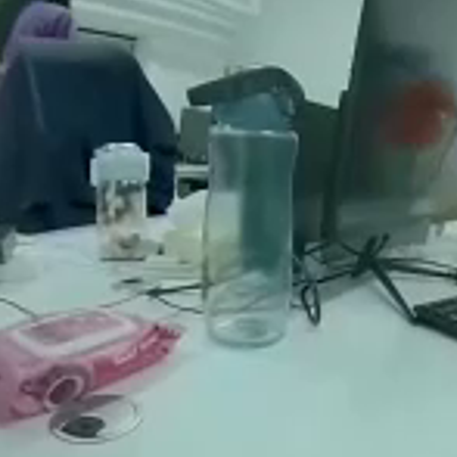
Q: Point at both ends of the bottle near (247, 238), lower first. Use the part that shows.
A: (246, 343) and (251, 129)
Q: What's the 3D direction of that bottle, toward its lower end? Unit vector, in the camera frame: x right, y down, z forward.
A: (-0.02, 0.99, 0.12)
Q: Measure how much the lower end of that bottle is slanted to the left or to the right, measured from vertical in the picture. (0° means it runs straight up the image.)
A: To the left by 1°.
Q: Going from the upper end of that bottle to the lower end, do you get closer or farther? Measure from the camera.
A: Farther.
